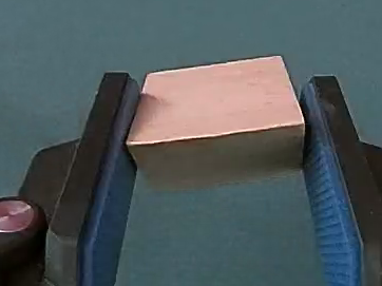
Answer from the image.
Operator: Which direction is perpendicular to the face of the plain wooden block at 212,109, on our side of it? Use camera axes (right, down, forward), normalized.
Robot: x=-0.13, y=-0.79, z=-0.60
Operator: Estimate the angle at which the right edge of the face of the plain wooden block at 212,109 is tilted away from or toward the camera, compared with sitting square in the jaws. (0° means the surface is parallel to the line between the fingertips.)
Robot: 7° toward
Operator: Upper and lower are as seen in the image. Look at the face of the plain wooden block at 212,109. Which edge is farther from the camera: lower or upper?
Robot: upper
